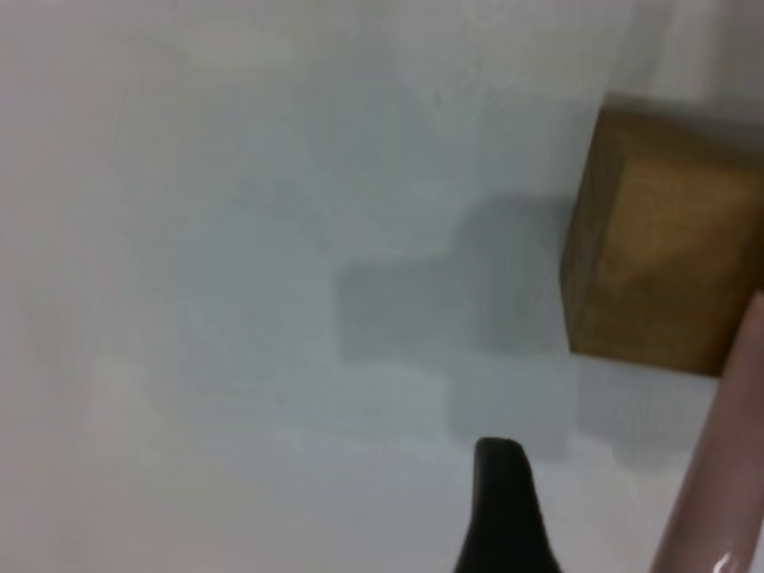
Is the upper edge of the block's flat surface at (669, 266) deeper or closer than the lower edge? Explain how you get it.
Normal (right, down, forward): (-0.19, 0.39, -0.90)
Result: closer

